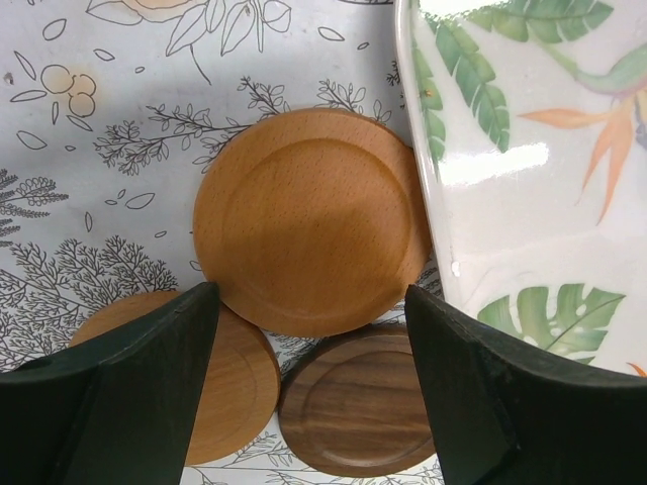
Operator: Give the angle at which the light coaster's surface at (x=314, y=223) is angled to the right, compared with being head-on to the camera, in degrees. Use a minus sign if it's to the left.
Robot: 6
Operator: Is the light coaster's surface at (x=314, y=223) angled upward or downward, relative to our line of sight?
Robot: Downward.
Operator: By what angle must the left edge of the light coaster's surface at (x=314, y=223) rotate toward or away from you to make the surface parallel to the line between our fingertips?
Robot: Turn it 6 degrees away from me.
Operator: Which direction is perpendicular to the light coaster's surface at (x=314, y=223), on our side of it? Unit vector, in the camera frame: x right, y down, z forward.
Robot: x=0.11, y=0.37, z=-0.92
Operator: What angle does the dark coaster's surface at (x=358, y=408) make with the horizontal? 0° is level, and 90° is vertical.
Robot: 2 degrees.
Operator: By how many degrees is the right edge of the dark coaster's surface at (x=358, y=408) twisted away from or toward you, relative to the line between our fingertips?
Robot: 6 degrees away from me.
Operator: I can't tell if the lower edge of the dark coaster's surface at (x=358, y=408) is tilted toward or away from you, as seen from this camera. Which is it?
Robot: Away from me.
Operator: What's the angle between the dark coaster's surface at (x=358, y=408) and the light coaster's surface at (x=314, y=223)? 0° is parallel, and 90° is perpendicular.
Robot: 0 degrees.
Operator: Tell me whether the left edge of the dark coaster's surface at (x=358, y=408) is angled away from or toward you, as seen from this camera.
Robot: Toward me.
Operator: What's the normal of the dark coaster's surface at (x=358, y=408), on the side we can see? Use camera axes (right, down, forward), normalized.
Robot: x=0.12, y=0.38, z=-0.92
